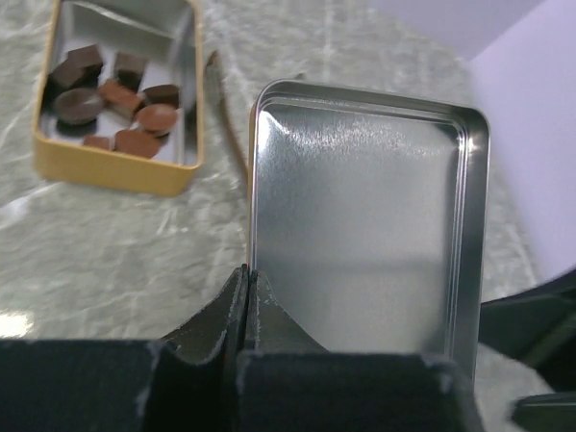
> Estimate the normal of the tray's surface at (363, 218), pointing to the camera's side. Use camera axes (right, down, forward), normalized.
[0.37, 0.05, -0.93]
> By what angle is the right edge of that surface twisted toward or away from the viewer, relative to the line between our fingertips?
away from the viewer by 19°
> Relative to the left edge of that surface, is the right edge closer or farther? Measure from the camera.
farther
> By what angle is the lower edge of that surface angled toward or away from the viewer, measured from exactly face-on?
away from the viewer by 4°
